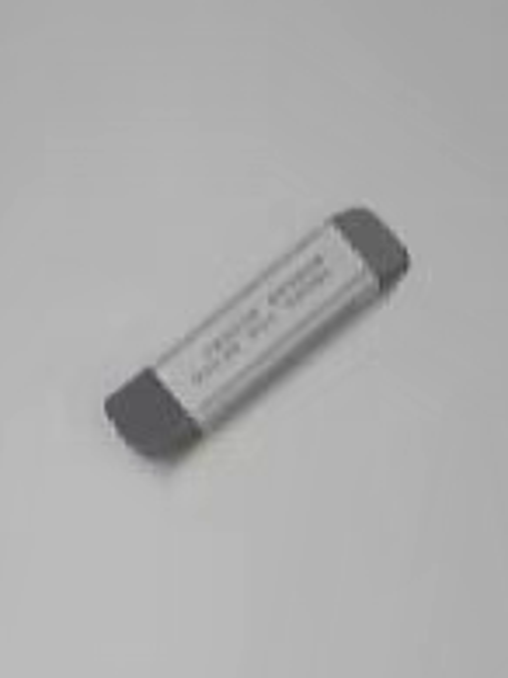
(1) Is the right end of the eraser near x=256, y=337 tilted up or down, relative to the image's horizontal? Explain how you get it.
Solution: Ends: right x=390, y=231; left x=125, y=440
Result: up
